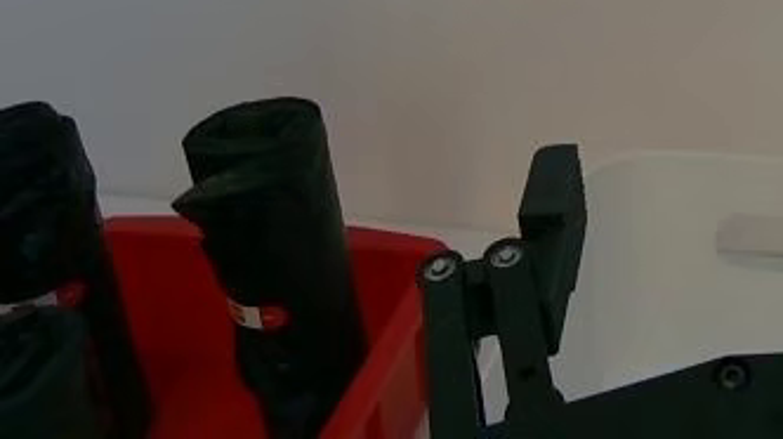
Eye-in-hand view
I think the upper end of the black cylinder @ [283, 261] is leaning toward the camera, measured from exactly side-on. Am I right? yes
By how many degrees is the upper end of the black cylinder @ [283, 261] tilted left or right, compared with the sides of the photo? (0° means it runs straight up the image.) left by 14 degrees
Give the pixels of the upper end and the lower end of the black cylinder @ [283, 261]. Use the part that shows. [245, 103] and [324, 432]
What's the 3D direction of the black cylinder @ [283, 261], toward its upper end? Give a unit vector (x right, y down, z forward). [-0.20, -0.80, -0.57]
